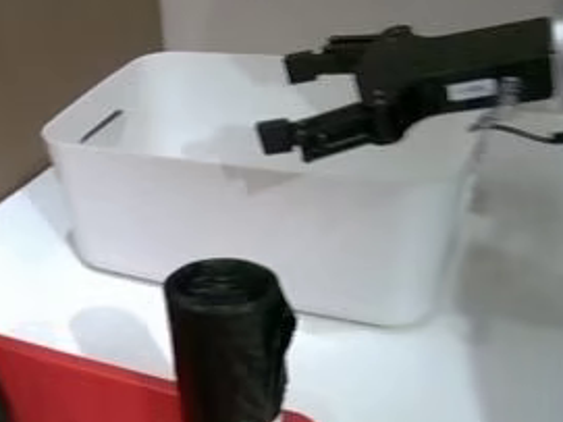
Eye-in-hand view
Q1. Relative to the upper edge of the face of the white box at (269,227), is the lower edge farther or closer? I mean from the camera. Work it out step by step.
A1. Normal (right, down, forward): x=-0.32, y=0.55, z=-0.77
Result: farther

